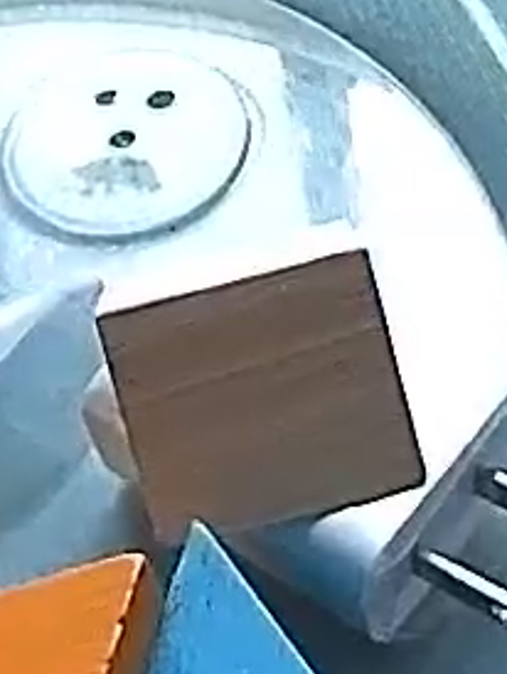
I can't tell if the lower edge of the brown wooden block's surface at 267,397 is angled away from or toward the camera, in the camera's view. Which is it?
away

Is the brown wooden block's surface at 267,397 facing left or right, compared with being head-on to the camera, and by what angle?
1 deg right

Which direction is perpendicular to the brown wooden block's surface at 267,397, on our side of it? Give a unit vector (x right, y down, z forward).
(0.00, 0.16, -0.99)

